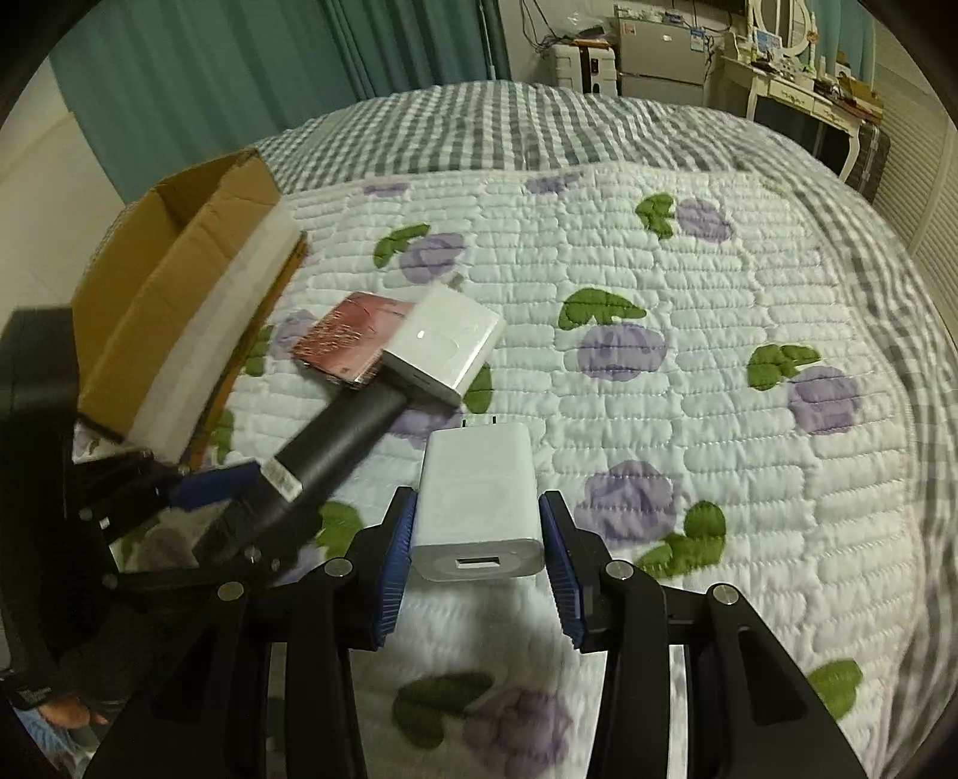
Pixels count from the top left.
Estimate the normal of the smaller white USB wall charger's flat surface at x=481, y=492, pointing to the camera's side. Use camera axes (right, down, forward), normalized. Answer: x=-0.12, y=-0.79, z=-0.60
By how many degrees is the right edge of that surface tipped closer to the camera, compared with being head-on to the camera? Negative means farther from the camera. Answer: 8
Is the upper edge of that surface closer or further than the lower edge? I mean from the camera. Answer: Further
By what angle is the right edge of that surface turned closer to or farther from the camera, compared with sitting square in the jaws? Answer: Closer by 7 degrees
